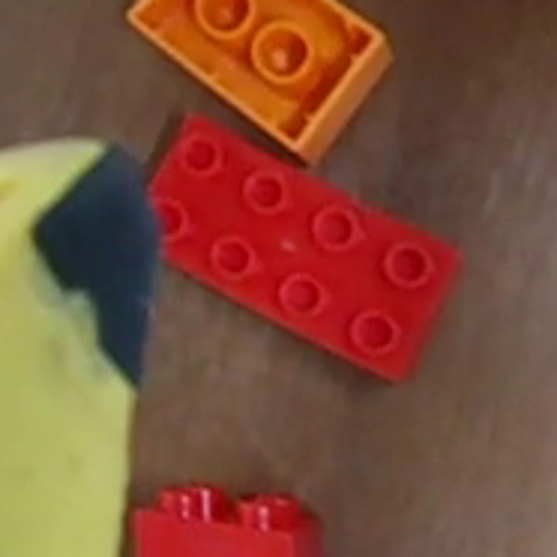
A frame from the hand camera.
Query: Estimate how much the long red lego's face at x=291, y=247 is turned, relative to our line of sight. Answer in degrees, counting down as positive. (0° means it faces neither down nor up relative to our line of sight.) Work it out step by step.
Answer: Normal (right, down, forward): [-0.17, -0.05, -0.98]
Result: -4
